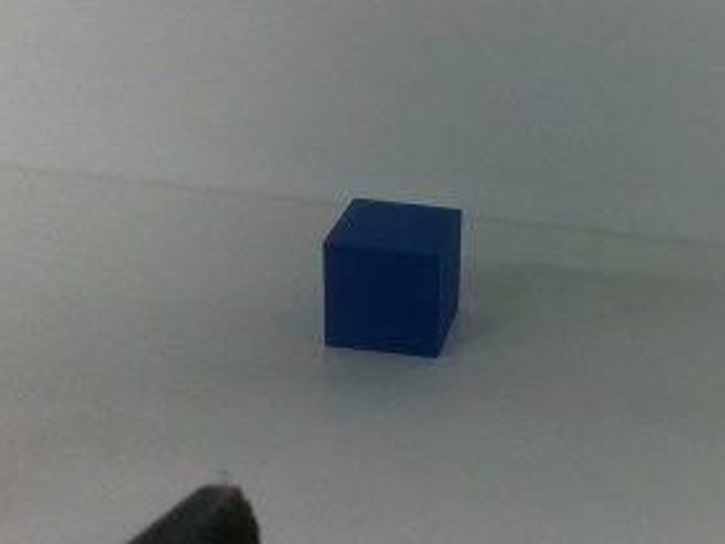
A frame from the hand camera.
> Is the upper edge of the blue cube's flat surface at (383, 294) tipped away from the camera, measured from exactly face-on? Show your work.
Normal (right, down, forward): x=-0.21, y=0.46, z=-0.86
Result: no
